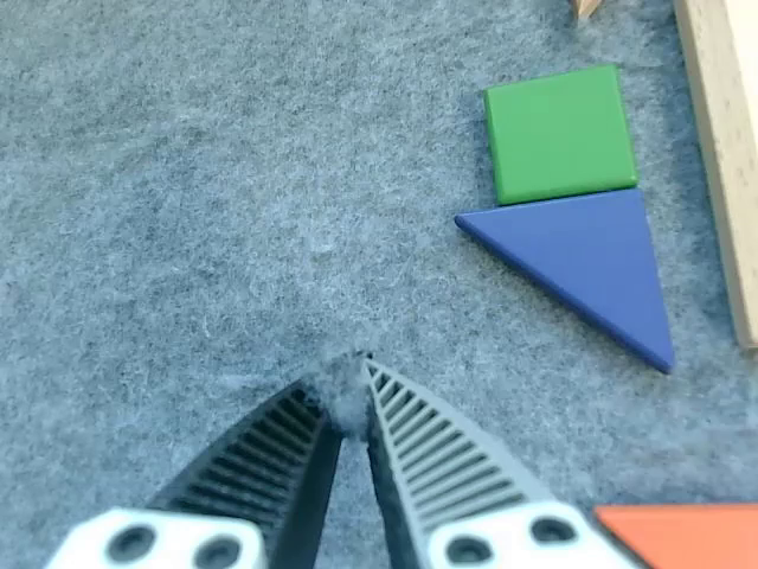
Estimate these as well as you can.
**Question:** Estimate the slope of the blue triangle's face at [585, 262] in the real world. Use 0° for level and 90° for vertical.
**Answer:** 1 degree

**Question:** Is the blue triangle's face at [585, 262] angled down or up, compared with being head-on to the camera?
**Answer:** Up

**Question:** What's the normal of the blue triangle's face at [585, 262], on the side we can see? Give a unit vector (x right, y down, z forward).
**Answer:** (-0.26, -0.19, -0.95)

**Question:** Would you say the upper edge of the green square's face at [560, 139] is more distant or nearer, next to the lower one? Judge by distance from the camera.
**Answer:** More distant

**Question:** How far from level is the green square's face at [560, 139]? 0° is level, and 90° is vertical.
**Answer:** 1 degree

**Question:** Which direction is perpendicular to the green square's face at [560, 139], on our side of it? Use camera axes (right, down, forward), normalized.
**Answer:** (-0.26, -0.19, -0.95)

